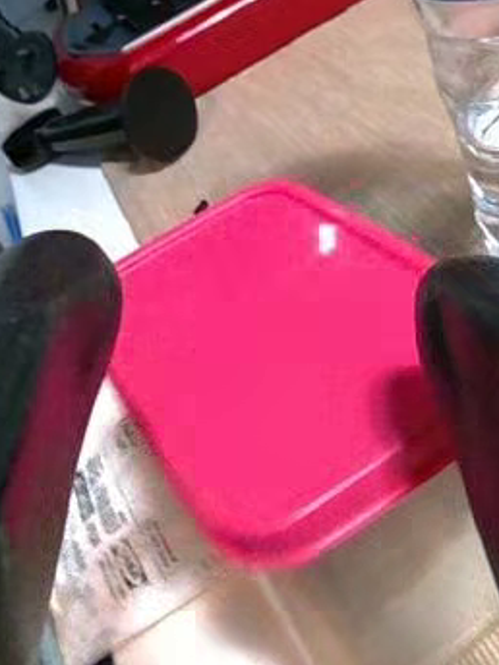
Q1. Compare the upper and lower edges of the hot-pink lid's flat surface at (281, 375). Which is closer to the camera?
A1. Lower.

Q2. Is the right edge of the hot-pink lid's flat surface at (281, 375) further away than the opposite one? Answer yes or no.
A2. No.

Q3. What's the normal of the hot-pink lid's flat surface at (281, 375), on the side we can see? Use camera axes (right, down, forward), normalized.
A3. [-0.26, -0.71, -0.66]

